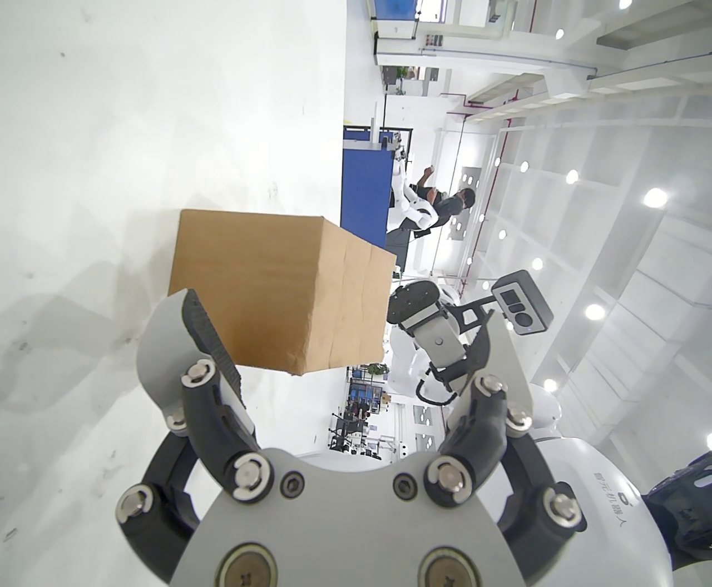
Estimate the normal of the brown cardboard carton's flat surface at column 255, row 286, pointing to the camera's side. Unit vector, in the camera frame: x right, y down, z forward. [-0.05, -0.06, -1.00]
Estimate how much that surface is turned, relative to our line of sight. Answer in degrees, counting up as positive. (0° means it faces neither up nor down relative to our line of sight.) 5
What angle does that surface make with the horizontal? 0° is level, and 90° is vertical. 89 degrees.
